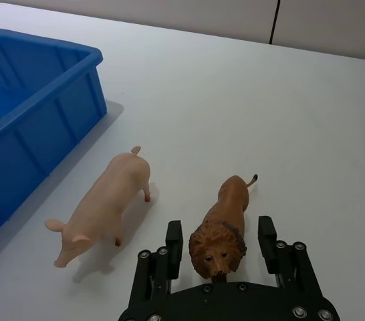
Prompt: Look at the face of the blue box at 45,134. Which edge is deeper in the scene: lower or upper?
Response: The lower edge

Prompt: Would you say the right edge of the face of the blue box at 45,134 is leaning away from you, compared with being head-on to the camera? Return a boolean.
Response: True

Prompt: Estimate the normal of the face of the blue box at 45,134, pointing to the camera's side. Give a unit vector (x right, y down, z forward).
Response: x=0.94, y=0.29, z=-0.20

